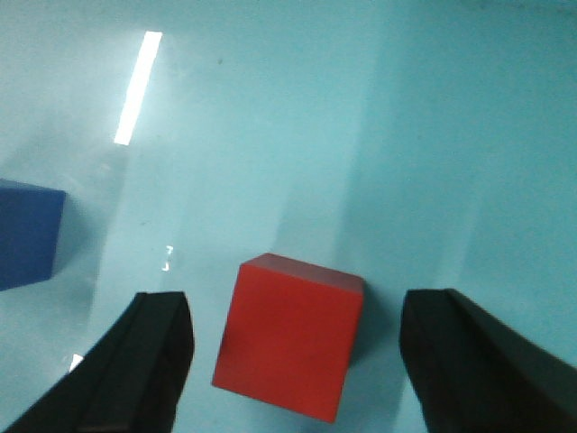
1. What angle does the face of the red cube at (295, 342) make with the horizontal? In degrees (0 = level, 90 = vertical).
2 degrees
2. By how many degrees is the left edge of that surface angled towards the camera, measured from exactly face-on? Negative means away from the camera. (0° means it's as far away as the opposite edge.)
-8
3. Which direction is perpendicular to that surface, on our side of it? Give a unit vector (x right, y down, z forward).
[-0.15, -0.04, -0.99]
